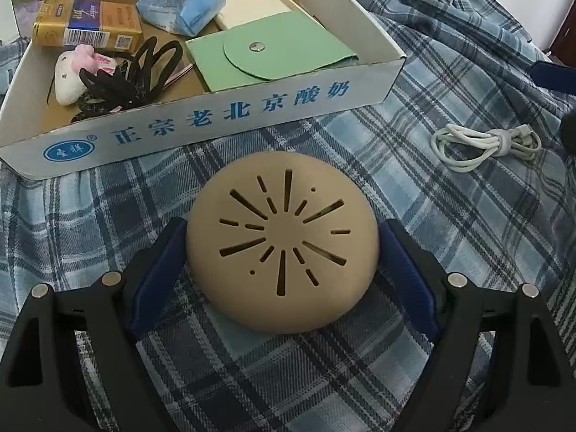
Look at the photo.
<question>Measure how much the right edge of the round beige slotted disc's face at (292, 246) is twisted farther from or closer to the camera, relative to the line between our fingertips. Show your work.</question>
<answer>Normal (right, down, forward): x=0.07, y=-0.39, z=-0.92
Line between the fingertips: x=1.00, y=0.00, z=0.03
Result: 3 degrees farther from the camera</answer>
